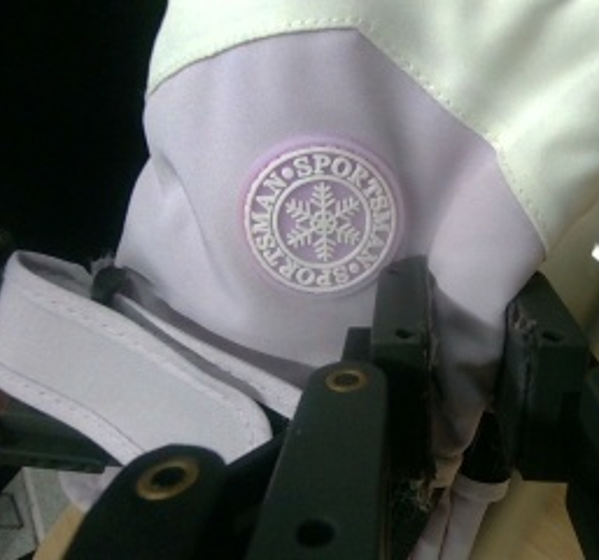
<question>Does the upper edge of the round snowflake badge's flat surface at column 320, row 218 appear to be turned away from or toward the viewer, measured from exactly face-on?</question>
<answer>Toward</answer>
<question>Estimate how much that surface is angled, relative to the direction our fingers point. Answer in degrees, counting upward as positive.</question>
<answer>-4</answer>
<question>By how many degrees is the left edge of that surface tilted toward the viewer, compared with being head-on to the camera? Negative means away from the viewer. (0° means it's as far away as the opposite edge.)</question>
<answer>-5</answer>
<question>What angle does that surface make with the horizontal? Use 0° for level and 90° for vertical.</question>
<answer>56°</answer>
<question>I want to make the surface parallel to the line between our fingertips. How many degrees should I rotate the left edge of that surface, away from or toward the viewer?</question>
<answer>Turn it 4° away from the viewer</answer>
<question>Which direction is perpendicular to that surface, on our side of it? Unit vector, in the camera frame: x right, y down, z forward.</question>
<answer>(-0.12, 0.37, -0.92)</answer>
